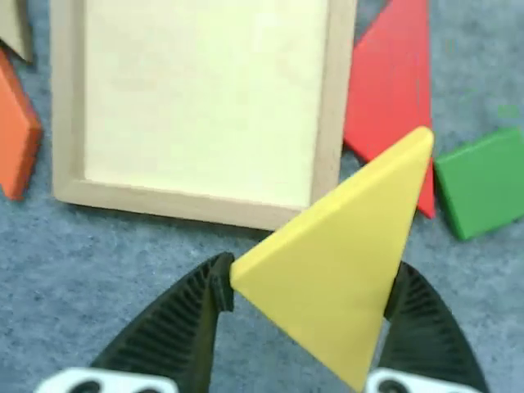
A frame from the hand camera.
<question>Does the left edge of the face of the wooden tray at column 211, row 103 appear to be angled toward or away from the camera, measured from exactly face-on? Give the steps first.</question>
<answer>Normal (right, down, forward): (-0.14, 0.16, -0.98)
Result: Away from the camera.</answer>
